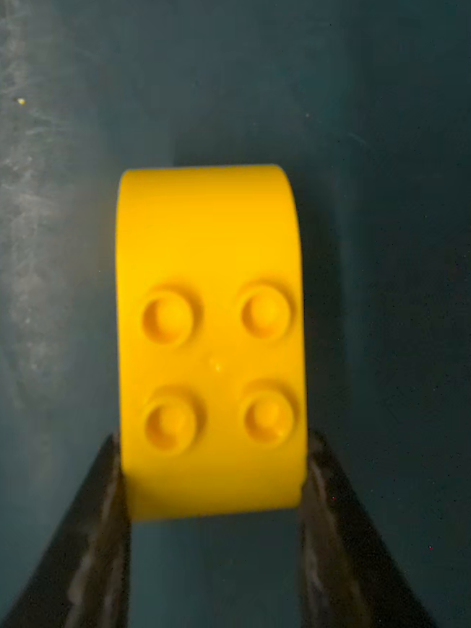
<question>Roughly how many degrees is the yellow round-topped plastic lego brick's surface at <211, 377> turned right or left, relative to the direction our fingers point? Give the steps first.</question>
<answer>Normal (right, down, forward): (0.14, 0.17, -0.97)
Fingers: (-0.05, -0.64, 0.76)
Result: 5° right</answer>
